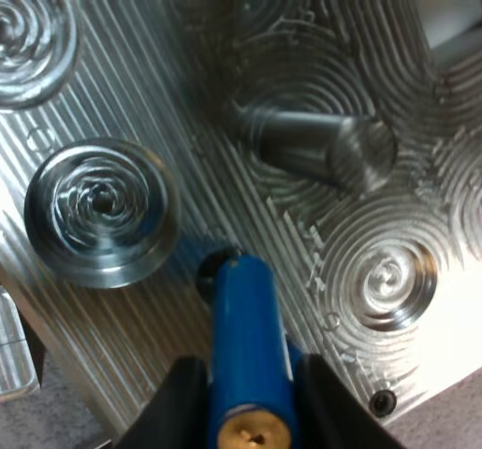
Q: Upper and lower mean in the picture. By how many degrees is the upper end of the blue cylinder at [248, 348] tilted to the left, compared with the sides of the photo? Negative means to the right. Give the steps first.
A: Ends: upper [242, 255]; lower [254, 447]
Result: 4
